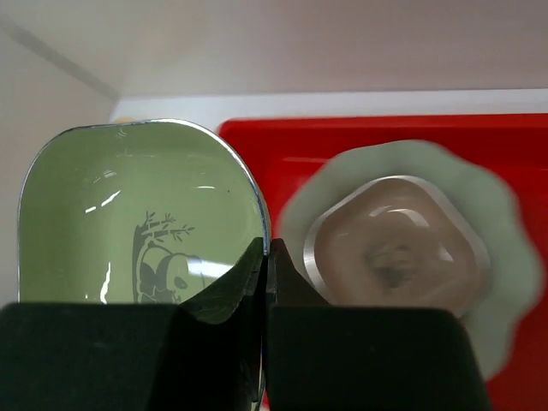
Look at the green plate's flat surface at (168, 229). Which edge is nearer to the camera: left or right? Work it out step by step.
Normal (right, down, forward): (-0.33, 0.06, -0.94)
Result: right

